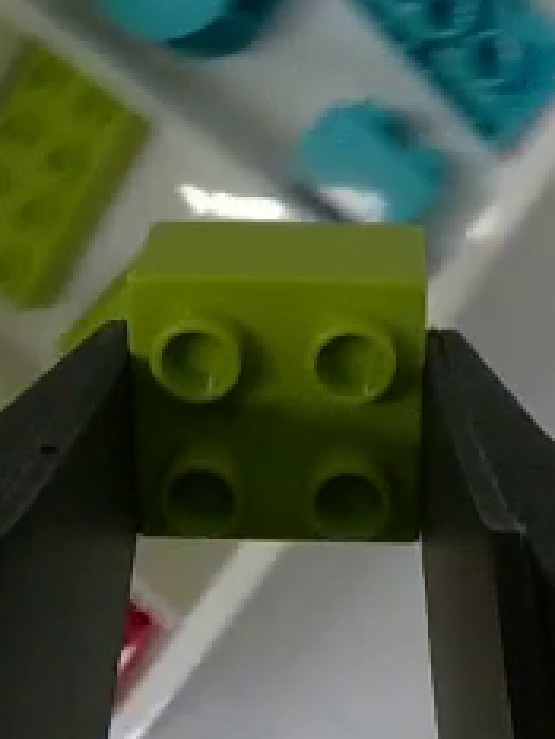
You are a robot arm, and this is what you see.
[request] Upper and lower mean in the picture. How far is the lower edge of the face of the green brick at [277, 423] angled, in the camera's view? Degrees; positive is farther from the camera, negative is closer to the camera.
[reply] 23
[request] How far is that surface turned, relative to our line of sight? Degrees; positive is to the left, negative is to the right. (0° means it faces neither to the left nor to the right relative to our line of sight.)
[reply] 1
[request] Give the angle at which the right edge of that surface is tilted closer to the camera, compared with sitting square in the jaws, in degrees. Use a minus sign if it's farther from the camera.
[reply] -1
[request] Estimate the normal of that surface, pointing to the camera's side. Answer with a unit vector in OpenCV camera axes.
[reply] [-0.02, 0.35, -0.94]
